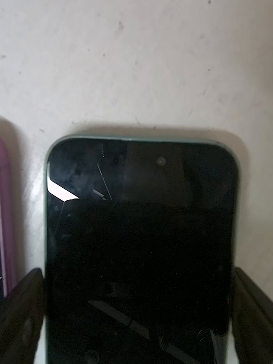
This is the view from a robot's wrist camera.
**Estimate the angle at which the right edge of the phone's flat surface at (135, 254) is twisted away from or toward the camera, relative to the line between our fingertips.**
Toward by 1°

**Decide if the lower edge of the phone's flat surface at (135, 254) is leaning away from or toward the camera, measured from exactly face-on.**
Away

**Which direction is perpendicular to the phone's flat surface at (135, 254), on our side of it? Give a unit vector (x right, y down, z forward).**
[-0.01, 0.17, -0.98]

